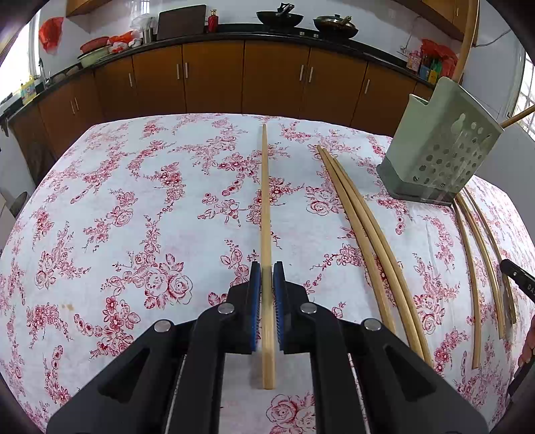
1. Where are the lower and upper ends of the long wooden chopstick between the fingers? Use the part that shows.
column 268, row 389 and column 264, row 123
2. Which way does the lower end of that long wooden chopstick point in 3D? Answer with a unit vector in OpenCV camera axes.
(0.02, 0.78, -0.63)
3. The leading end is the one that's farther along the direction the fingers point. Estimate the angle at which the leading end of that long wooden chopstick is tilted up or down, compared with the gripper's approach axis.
Up by 36°
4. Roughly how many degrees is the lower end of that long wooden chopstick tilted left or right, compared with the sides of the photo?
Right by 1°
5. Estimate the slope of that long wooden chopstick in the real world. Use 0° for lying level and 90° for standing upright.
1°
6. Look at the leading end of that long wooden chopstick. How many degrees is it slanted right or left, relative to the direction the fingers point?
Left by 1°
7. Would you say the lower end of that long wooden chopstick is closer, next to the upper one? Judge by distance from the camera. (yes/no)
Yes
